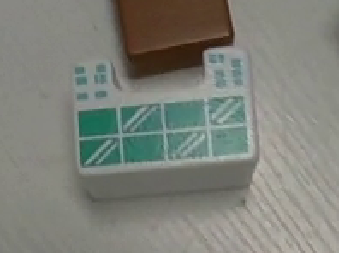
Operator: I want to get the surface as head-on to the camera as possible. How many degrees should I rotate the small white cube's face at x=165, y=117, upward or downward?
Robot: Turn it 17° downward.
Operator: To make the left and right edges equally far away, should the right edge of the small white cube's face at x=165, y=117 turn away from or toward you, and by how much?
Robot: Turn it 3° away from me.
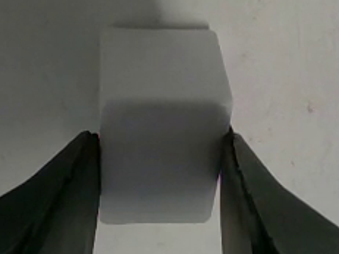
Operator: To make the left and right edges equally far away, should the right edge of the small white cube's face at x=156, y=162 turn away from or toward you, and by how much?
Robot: Turn it 6° toward me.
